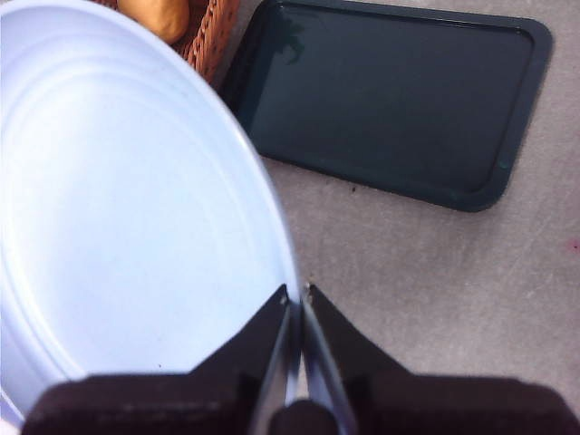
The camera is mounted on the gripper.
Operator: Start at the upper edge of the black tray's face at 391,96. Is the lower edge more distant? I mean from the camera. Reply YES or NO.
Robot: NO
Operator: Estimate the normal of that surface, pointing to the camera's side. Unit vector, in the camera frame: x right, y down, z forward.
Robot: [-0.33, -0.24, -0.91]
